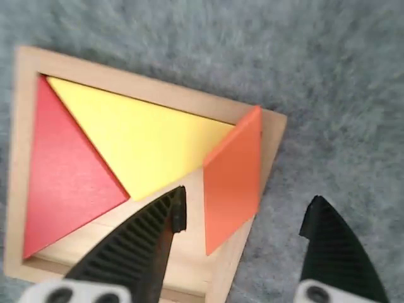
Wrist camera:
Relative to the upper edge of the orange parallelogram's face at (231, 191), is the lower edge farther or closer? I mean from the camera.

Farther

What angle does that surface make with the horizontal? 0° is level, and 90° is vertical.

7 degrees

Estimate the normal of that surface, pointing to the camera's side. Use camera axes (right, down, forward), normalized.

x=-0.13, y=0.30, z=-0.95

